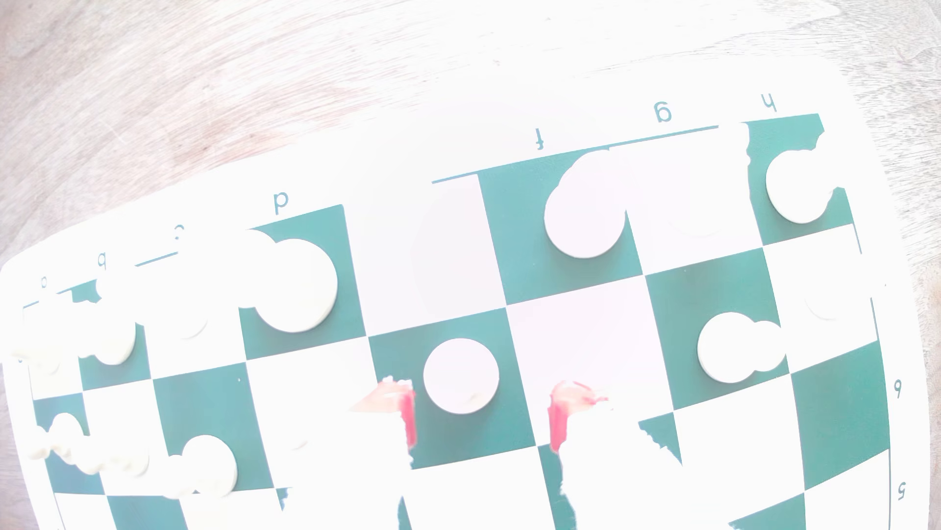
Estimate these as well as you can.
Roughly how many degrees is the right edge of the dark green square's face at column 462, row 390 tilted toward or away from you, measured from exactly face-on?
5° toward

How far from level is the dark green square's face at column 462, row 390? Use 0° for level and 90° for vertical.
0°

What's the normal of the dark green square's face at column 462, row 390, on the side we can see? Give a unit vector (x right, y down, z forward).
x=-0.08, y=-0.16, z=-0.98

